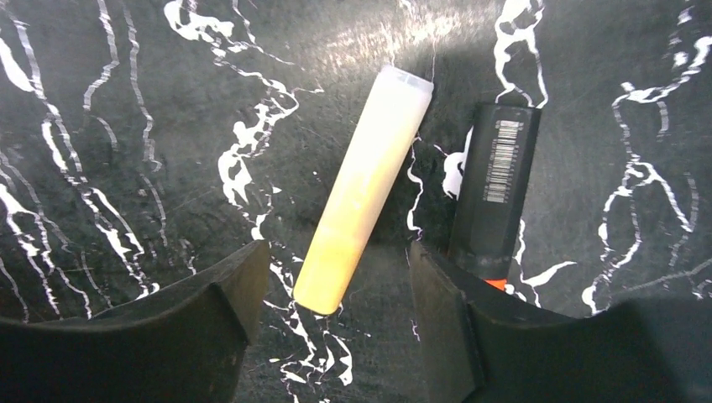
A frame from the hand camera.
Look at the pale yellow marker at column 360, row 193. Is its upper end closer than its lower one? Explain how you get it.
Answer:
Ends: upper column 410, row 73; lower column 310, row 309
Axis, lower to upper (right, down, forward): [0.37, -0.87, -0.33]
Result: Yes
